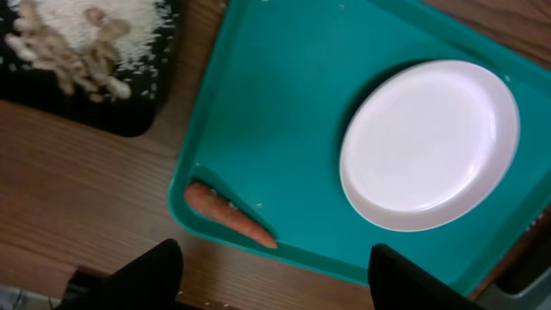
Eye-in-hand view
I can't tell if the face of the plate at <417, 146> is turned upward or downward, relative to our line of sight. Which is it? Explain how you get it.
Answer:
Normal (right, down, forward): x=0.05, y=0.38, z=-0.92
Result: Downward
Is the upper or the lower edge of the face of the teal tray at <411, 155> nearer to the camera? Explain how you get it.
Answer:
Normal (right, down, forward): x=0.04, y=0.37, z=-0.93
Result: The upper edge
